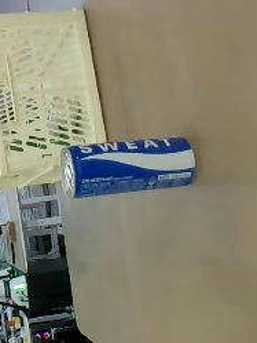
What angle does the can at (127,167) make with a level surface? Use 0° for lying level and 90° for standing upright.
86 degrees.
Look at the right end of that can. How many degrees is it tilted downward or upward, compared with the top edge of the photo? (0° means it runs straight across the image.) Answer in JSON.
{"direction": "up", "degrees": 4}
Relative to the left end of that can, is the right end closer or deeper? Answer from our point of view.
Deeper.
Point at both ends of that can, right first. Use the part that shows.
(194,162) and (61,172)
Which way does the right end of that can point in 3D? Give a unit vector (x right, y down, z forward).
[0.94, -0.08, 0.32]
